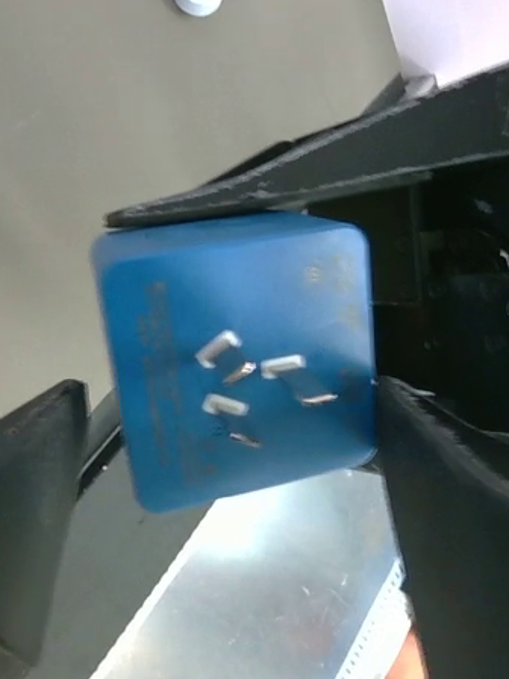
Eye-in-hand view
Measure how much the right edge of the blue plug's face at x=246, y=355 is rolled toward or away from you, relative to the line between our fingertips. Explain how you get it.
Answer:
Normal (right, down, forward): [0.32, 0.25, -0.91]
Line between the fingertips: [1.00, 0.00, 0.03]
Result: 17 degrees away
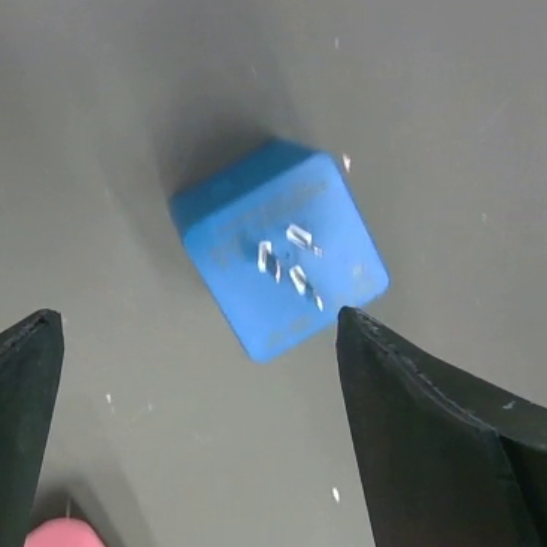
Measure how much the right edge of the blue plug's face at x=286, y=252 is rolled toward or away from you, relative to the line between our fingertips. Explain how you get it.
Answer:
Normal (right, down, forward): [0.26, 0.32, -0.91]
Line between the fingertips: [0.99, -0.01, 0.11]
Result: 9 degrees away
